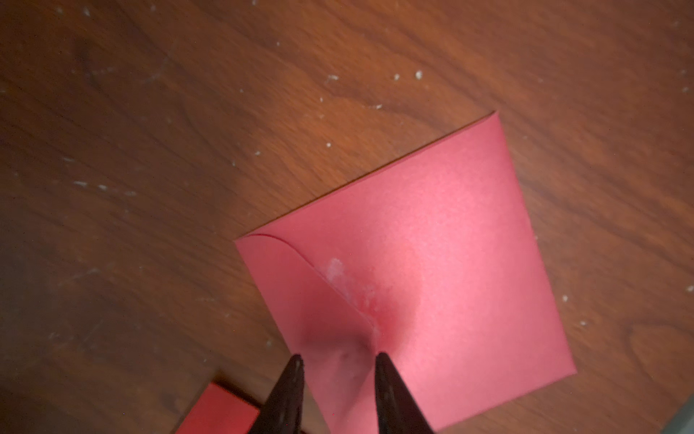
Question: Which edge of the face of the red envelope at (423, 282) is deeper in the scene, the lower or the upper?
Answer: lower

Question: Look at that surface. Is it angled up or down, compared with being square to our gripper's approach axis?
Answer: up

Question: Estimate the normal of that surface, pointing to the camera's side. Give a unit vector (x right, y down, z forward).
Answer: [0.02, 0.15, -0.99]

